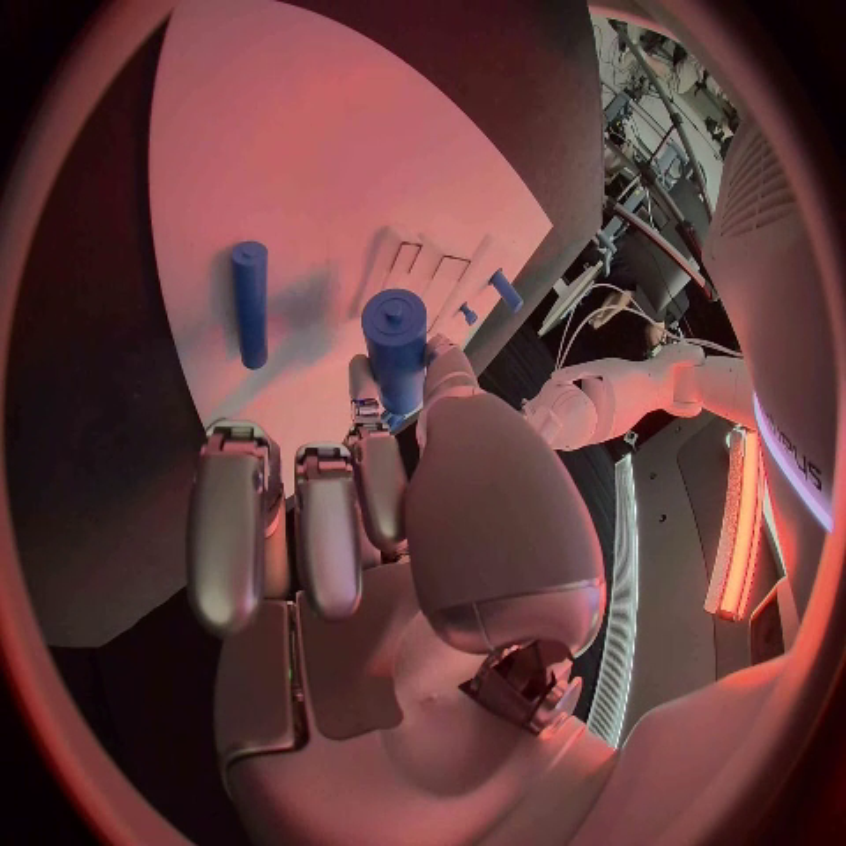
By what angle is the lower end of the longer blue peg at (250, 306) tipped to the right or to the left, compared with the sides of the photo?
Right by 3 degrees
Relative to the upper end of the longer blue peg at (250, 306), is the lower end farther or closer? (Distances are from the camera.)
Farther
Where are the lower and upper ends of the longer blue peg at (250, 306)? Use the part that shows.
(256, 369) and (249, 241)
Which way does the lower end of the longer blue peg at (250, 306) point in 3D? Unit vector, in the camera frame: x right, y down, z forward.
[-0.43, 0.53, 0.73]
